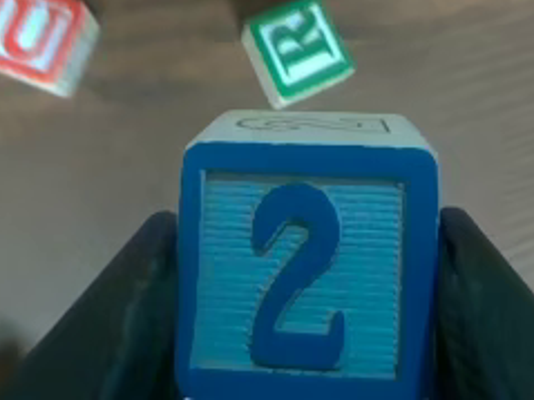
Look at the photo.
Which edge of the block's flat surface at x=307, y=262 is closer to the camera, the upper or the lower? Upper
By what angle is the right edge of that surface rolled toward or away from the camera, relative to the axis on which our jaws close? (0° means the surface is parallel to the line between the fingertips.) Toward by 3°
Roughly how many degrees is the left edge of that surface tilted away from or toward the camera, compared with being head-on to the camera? Away by 1°
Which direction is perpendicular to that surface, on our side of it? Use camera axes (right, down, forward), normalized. [-0.08, 0.22, -0.97]
